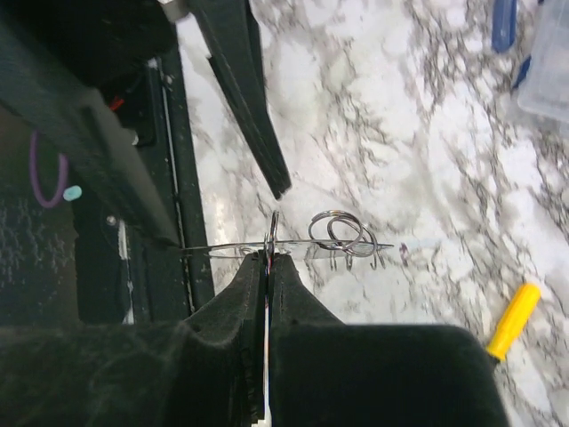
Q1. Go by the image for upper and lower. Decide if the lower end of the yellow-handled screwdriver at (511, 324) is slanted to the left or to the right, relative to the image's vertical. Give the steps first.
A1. Ends: lower (488, 363); upper (533, 284)
Result: left

